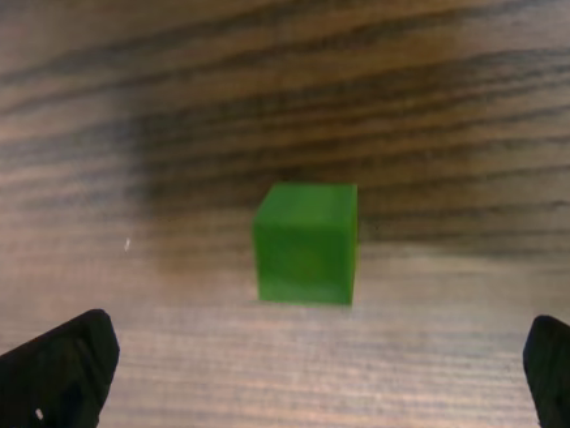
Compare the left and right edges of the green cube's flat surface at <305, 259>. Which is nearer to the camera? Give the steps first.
Normal (right, down, forward): [-0.22, 0.36, -0.91]
Result: Right.

